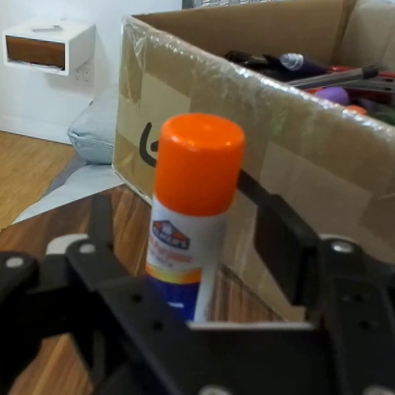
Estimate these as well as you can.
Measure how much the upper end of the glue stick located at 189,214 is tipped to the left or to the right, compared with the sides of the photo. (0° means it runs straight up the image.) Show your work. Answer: Ends: upper 201,114; lower 177,318
Result: Right by 7°
